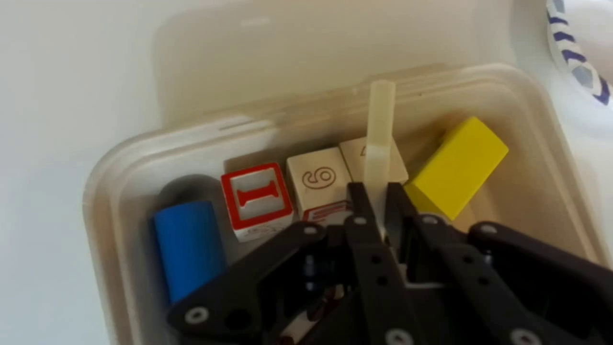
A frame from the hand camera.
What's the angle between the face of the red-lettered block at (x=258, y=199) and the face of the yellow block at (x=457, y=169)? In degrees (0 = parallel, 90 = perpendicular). 2 degrees
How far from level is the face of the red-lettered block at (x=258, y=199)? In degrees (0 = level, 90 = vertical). 3 degrees
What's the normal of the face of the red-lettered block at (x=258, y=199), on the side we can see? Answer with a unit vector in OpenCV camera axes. [0.15, -0.17, -0.97]
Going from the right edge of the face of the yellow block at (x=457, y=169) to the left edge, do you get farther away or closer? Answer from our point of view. Closer
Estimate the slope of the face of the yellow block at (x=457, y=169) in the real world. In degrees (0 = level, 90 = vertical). 1 degree
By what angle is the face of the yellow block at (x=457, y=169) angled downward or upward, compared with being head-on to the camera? Up by 14 degrees
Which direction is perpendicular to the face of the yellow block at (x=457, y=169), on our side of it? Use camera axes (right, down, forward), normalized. [0.14, -0.21, -0.97]
